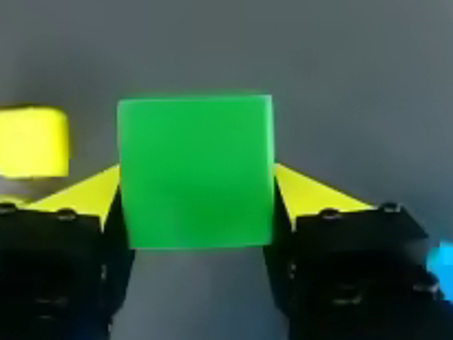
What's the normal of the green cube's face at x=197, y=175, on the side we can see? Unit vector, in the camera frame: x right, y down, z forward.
[0.05, 0.16, -0.99]
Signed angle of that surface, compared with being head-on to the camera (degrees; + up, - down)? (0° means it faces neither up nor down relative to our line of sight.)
-10
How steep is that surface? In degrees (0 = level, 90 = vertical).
11°
